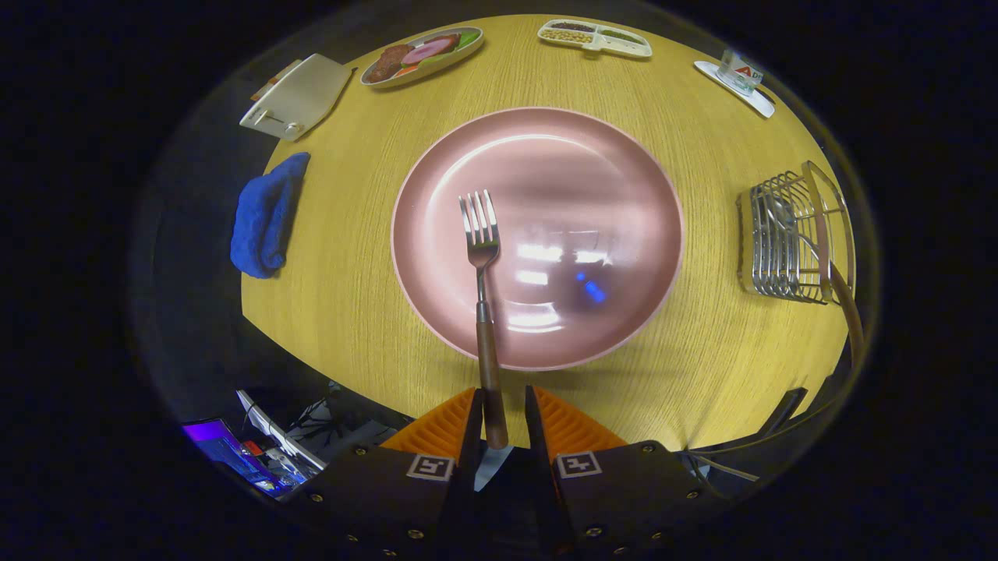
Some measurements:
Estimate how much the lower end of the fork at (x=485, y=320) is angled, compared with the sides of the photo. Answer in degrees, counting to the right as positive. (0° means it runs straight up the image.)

4

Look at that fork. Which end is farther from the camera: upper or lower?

Upper

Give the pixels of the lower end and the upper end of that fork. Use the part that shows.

(x=497, y=448) and (x=478, y=189)

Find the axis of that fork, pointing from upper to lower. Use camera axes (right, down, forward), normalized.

x=0.07, y=0.93, z=-0.35

